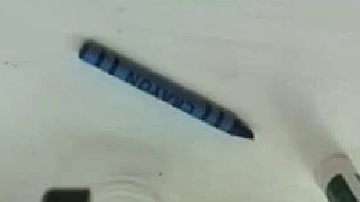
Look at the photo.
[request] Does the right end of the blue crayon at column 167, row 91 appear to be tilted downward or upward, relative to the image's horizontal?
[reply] Downward
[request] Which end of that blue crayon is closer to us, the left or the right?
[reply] The left end
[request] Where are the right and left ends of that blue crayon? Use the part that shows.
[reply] column 255, row 135 and column 80, row 48
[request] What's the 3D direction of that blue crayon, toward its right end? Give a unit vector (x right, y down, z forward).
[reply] x=0.86, y=0.43, z=0.28
